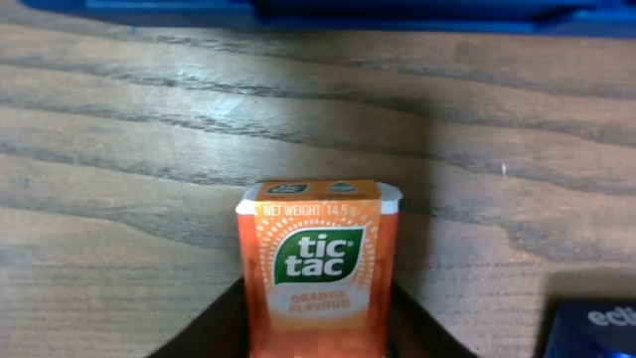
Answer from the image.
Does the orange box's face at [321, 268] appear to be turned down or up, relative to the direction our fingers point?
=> Up
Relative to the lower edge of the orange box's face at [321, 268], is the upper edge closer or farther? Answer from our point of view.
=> Closer
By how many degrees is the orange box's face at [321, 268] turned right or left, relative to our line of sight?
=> Right by 1°
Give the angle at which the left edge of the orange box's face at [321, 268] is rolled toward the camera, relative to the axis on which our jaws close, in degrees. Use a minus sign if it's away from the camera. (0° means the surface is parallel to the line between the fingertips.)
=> 3
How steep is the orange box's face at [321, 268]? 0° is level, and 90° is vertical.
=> 3°
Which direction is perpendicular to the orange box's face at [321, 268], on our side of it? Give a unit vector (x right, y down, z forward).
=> x=0.01, y=0.21, z=-0.98
